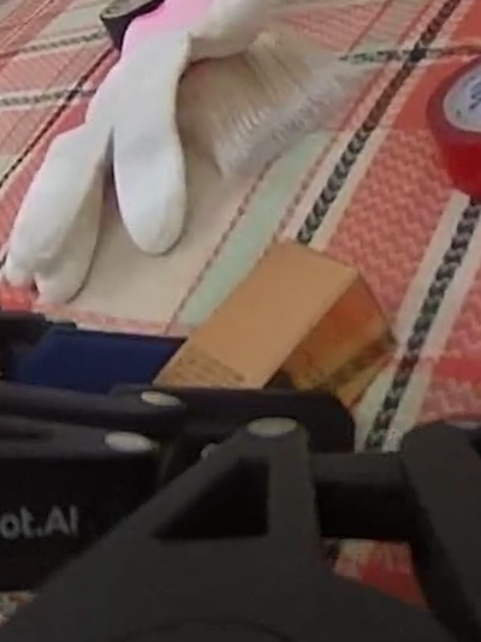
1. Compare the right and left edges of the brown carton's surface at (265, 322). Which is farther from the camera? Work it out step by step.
Normal (right, down, forward): (-0.46, -0.64, -0.62)
Result: The left edge.
